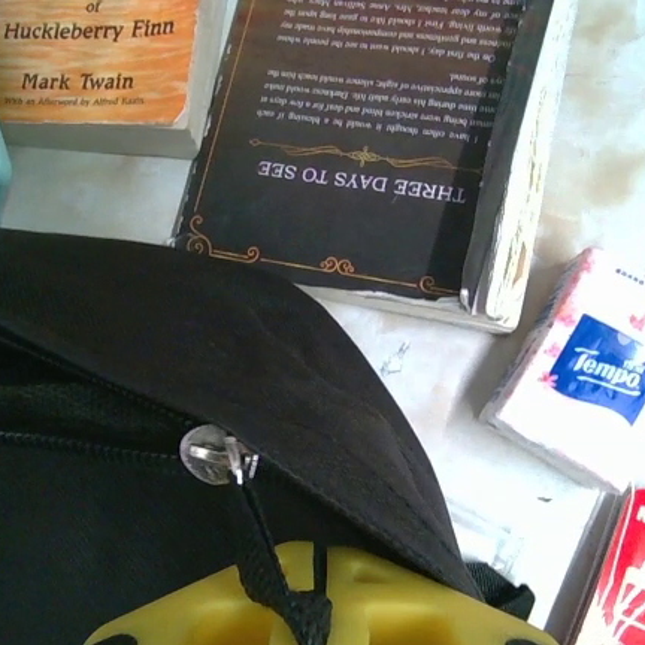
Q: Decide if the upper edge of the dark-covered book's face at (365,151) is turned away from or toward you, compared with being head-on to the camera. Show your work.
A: Normal (right, down, forward): [-0.20, -0.22, -0.95]
Result: Away
